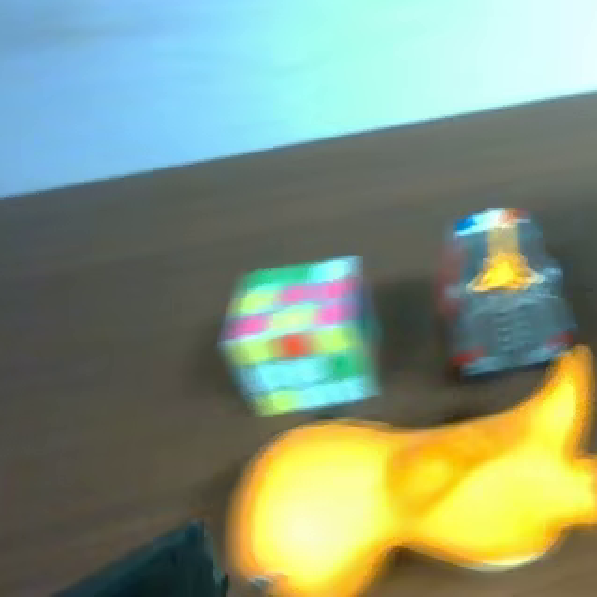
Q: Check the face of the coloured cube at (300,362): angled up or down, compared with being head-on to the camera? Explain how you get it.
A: Normal (right, down, forward): (-0.10, 0.66, -0.74)
Result: down
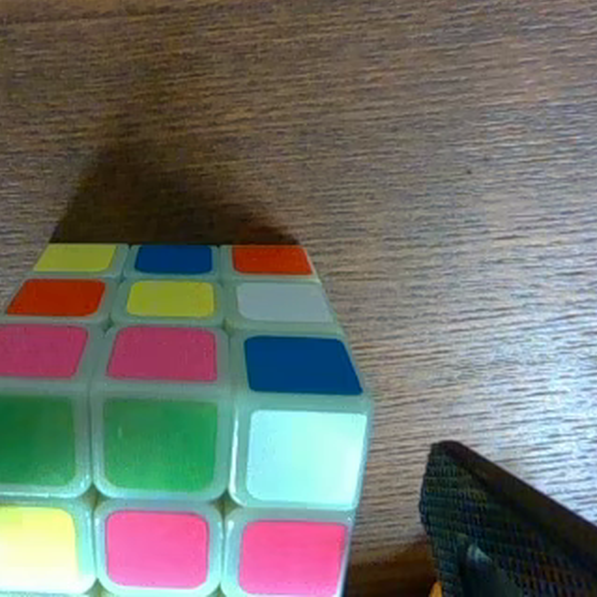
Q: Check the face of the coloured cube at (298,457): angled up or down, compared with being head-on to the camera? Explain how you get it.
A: Normal (right, down, forward): (0.12, 0.37, -0.92)
Result: down
